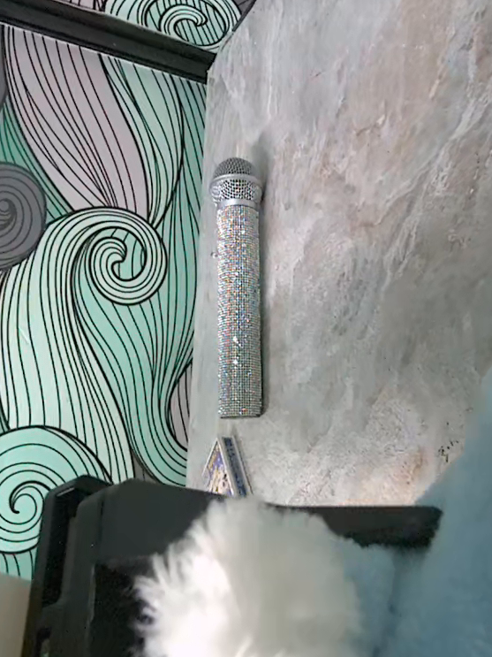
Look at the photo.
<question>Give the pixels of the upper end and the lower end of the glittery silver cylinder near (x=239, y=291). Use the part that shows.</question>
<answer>(x=236, y=158) and (x=242, y=417)</answer>
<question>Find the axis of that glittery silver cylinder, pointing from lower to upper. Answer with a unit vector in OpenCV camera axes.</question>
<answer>[-0.02, -0.98, 0.18]</answer>
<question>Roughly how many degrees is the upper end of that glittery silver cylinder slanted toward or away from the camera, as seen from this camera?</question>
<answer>away by 14 degrees</answer>
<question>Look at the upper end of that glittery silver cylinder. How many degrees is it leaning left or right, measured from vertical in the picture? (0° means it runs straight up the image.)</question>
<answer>left by 1 degree</answer>
